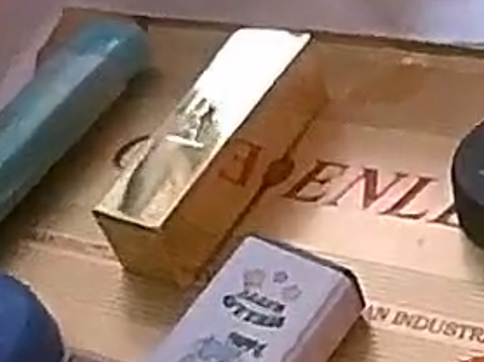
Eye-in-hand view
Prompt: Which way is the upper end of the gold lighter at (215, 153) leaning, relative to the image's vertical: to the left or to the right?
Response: right

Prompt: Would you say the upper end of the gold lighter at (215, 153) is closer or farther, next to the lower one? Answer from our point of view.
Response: farther

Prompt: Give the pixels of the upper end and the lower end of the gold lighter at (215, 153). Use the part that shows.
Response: (302, 34) and (130, 274)

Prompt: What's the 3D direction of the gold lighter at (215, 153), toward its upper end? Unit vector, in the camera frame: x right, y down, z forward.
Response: [0.50, -0.73, 0.47]

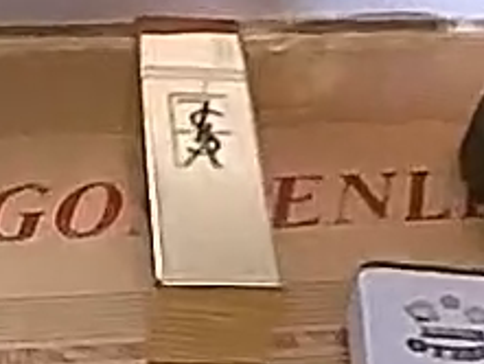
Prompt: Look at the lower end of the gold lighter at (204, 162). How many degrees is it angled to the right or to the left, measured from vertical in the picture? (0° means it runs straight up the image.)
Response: right by 6°

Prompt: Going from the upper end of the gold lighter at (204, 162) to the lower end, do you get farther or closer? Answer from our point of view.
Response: closer

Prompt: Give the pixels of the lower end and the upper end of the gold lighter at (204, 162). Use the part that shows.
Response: (218, 297) and (190, 27)

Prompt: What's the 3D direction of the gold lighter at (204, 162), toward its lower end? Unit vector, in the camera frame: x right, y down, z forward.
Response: [0.09, 0.72, -0.69]

